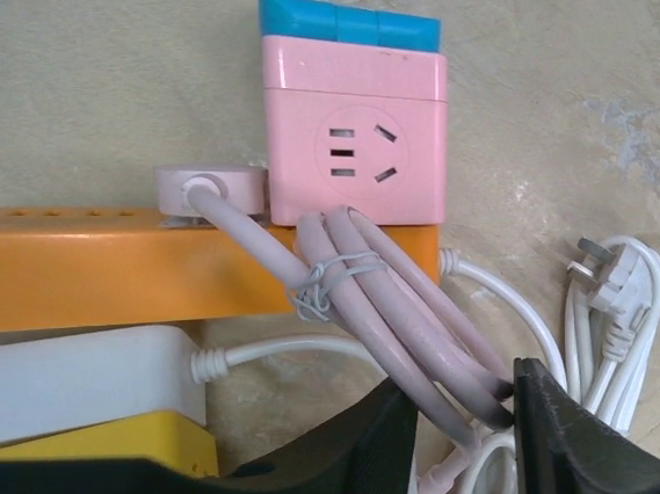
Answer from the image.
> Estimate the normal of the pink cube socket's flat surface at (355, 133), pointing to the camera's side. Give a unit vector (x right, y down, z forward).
x=0.00, y=0.11, z=-0.99
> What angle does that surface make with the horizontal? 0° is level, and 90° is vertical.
5 deg.
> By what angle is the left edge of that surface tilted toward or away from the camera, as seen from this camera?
3 deg toward.
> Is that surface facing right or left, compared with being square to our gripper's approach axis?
Right.
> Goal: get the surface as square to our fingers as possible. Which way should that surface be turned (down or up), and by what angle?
Turn it 37 deg down.
